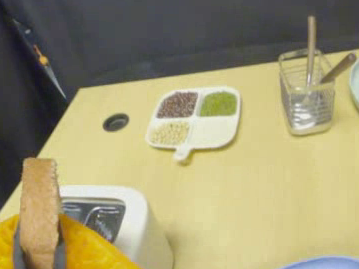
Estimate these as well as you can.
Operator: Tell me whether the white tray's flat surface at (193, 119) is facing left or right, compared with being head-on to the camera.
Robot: left
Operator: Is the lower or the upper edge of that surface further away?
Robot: upper
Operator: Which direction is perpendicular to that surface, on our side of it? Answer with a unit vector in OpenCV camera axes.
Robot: (-0.21, -0.69, -0.69)
